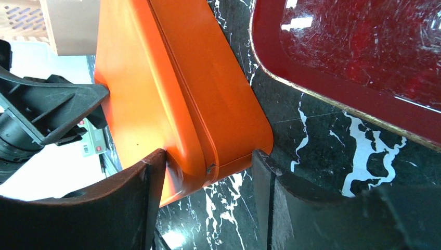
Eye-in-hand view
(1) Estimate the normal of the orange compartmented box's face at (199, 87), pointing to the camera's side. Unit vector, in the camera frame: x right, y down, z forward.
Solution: x=0.41, y=-0.39, z=-0.82
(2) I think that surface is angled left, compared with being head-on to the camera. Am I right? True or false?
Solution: False.
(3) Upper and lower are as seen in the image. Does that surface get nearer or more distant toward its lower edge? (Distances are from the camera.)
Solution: Nearer.
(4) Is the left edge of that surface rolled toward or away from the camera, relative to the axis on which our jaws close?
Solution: Toward the camera.
